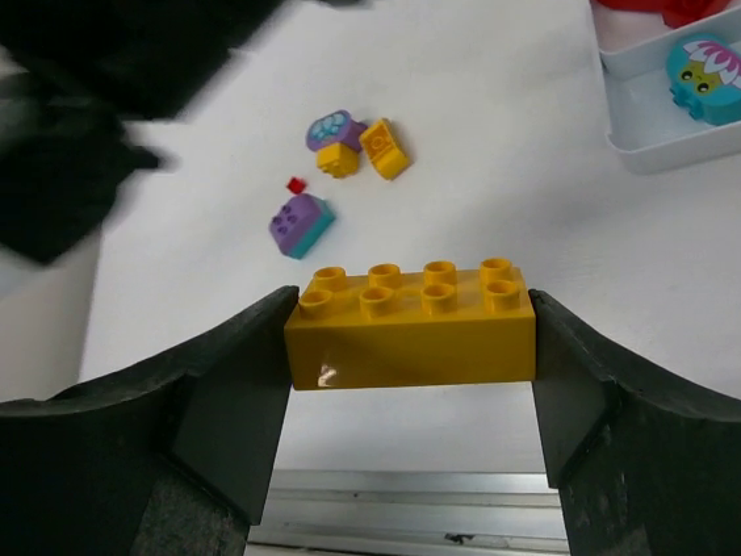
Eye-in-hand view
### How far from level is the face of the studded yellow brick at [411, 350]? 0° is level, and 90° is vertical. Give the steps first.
Normal (right, down, forward): x=-0.13, y=0.41, z=-0.90
Up: x=-0.61, y=-0.19, z=-0.77
Result: 46 degrees

